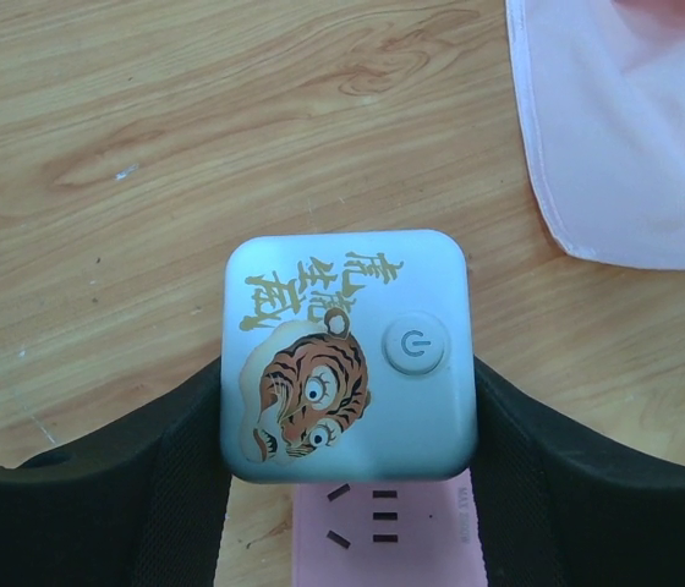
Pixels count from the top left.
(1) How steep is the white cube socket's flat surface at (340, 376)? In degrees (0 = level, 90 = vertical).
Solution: 10 deg.
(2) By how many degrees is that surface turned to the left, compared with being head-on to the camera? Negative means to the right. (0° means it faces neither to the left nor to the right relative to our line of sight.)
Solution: 6
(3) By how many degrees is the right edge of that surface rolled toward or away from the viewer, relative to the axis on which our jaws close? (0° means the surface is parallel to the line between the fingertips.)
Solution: 4 deg toward.
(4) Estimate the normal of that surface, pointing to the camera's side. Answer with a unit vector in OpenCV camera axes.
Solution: (-0.10, -0.22, -0.97)
